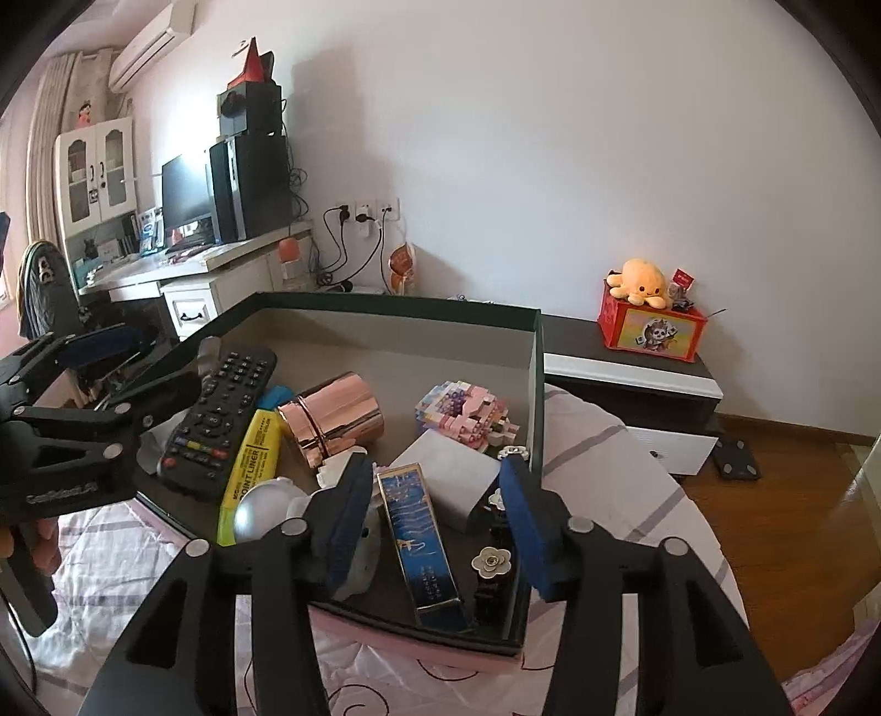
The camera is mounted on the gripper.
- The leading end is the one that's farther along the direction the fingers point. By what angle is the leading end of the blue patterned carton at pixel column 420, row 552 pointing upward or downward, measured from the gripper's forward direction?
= 37 deg up
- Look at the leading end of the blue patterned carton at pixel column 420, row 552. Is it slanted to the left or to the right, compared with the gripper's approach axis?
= left
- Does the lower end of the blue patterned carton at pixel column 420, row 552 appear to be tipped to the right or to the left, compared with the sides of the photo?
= right
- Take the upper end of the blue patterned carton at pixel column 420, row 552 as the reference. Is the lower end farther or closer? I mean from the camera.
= closer
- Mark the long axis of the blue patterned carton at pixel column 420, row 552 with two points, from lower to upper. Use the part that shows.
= column 445, row 635 and column 397, row 466
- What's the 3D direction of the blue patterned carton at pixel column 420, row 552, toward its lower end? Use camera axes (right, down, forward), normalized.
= x=0.28, y=0.72, z=-0.63
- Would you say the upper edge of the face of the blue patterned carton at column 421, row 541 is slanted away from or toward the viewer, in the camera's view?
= away
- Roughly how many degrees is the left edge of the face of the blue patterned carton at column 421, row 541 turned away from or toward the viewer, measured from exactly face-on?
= 4 deg away
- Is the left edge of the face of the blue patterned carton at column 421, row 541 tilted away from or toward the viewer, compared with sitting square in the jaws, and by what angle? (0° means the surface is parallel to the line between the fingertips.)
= 2 deg away
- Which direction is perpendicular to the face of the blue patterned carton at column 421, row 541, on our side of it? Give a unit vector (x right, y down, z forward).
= x=-0.01, y=-0.66, z=-0.75
